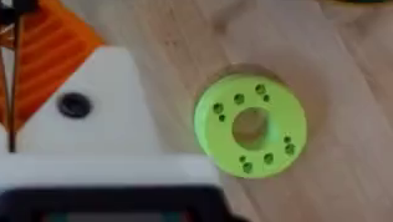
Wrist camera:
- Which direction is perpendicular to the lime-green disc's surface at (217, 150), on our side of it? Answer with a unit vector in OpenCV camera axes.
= (0.31, 0.23, -0.92)
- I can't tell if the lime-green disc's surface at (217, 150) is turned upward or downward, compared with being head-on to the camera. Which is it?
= Downward
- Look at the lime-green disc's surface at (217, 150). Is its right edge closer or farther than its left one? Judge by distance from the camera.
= Farther
